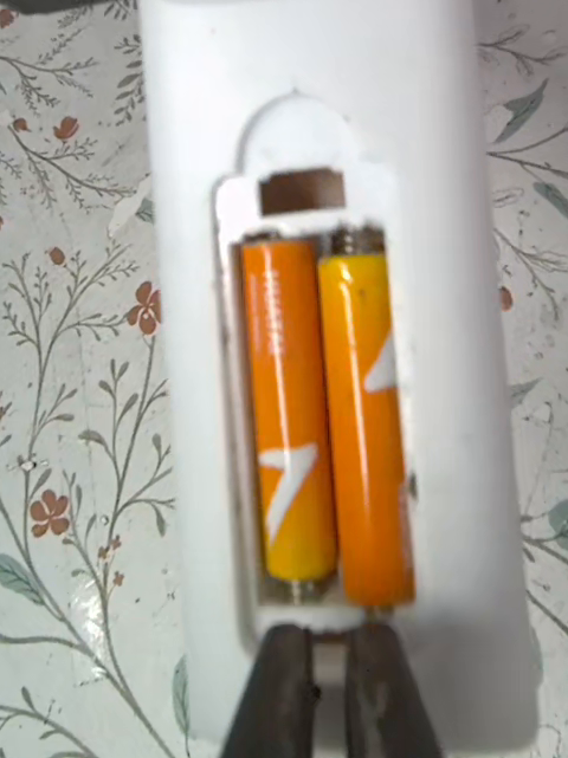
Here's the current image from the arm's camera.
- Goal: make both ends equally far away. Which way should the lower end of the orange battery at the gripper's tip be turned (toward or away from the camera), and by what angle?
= Turn it toward the camera by 8 deg
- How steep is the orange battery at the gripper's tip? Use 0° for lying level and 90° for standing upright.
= 22 deg
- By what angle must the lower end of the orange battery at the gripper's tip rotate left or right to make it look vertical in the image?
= Turn it left by 4 deg
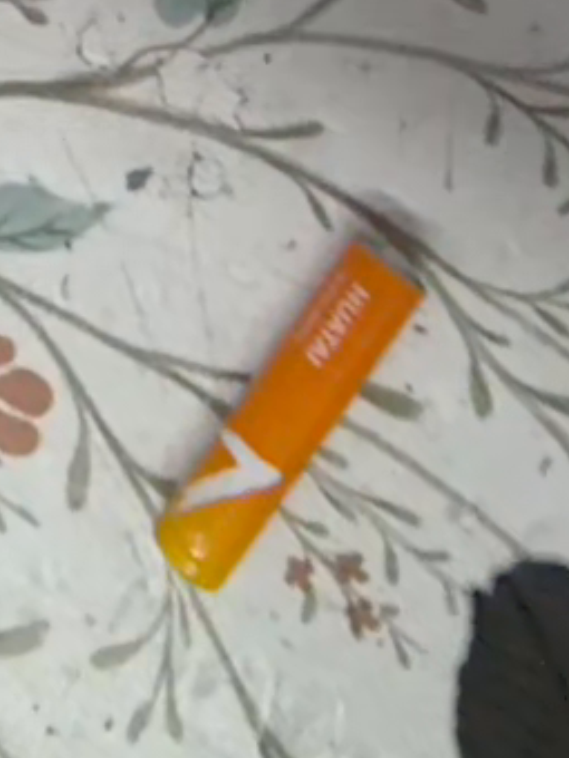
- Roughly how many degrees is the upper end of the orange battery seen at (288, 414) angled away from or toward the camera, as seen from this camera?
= Toward by 14 deg
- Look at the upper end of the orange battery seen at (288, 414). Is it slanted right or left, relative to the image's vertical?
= Right
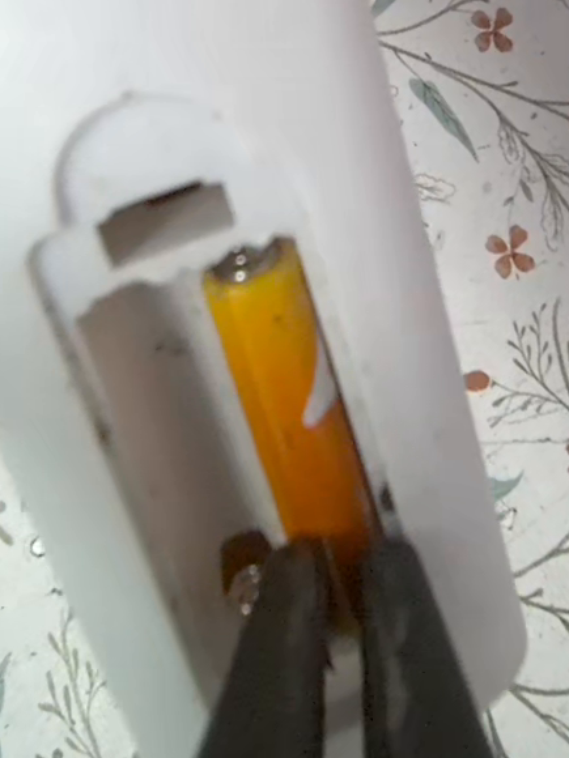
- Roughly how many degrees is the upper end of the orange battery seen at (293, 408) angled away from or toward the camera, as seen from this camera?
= Toward by 34 deg
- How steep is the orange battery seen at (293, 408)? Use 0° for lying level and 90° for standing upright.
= 23 deg
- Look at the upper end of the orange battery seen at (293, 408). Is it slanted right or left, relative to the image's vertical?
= Left
